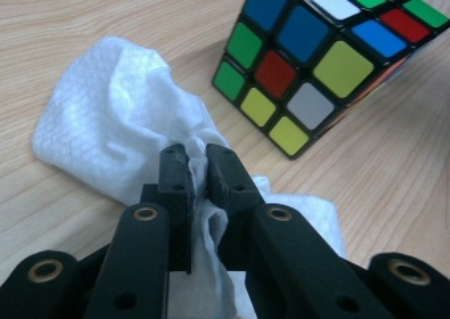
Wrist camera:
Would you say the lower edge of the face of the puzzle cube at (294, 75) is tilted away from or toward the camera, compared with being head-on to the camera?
Away.

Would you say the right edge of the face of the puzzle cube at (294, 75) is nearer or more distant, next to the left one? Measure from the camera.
Nearer.

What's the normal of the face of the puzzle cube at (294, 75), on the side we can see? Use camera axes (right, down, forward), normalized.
[-0.64, 0.47, -0.61]

